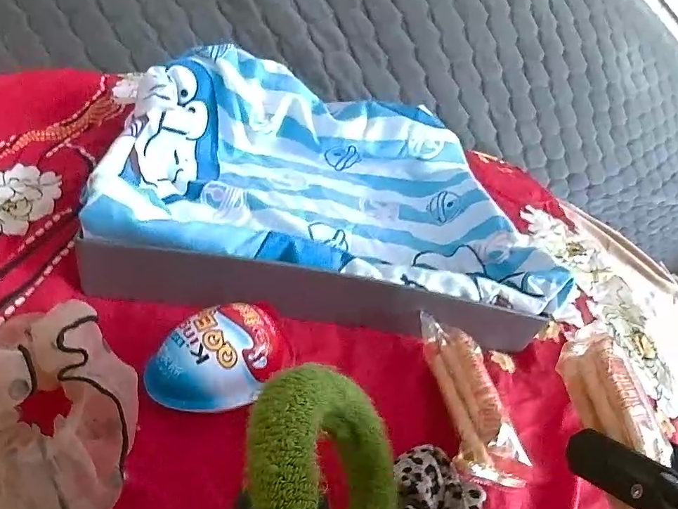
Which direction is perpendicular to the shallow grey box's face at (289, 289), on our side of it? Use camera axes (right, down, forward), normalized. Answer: [0.15, 0.58, -0.80]
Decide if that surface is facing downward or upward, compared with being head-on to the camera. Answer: downward
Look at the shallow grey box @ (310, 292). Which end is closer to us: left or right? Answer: the left end
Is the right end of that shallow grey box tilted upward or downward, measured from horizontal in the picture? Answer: downward
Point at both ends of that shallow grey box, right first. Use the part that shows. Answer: (543, 338) and (73, 268)
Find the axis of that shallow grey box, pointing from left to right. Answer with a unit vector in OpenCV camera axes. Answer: [0.94, 0.17, 0.30]
